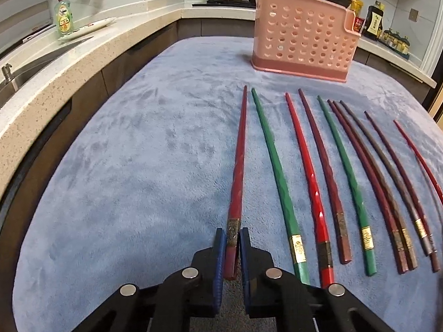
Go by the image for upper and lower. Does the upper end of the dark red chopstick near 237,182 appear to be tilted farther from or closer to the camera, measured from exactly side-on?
farther

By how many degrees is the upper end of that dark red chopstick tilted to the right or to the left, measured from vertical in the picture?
5 degrees right

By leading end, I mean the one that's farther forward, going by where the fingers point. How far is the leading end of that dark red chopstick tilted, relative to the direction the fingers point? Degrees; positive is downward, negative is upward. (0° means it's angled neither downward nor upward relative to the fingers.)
-38

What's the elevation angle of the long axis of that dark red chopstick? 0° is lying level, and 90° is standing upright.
1 degree

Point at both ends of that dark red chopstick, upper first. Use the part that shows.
245,85 and 228,279

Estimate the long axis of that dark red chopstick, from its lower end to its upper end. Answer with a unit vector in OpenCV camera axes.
(0.12, -0.75, 0.65)

